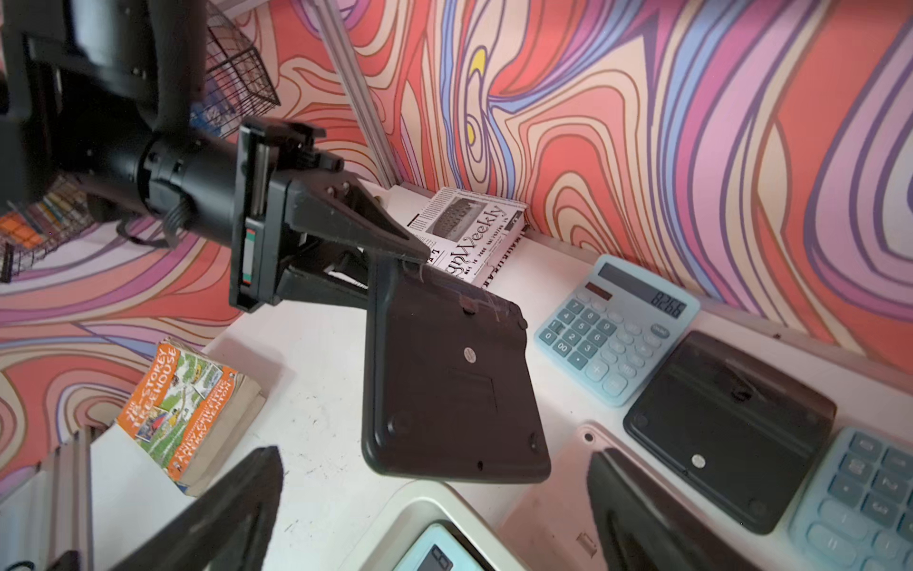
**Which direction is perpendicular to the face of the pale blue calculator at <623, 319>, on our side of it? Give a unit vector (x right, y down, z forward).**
x=-0.34, y=-0.53, z=-0.78

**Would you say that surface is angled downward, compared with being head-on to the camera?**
Nope

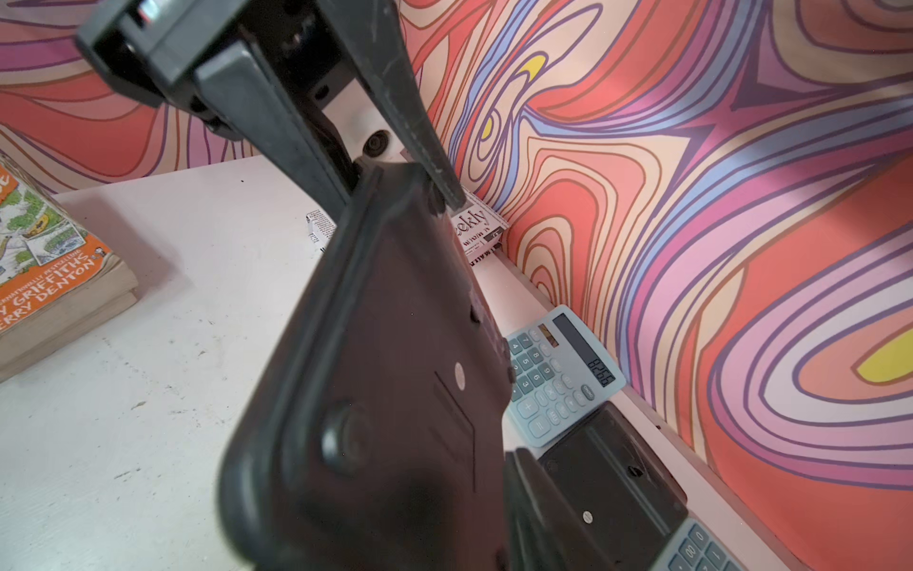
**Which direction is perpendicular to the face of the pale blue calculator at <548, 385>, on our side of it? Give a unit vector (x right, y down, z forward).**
x=0.14, y=-0.56, z=-0.82

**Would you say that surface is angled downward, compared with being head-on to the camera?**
Nope

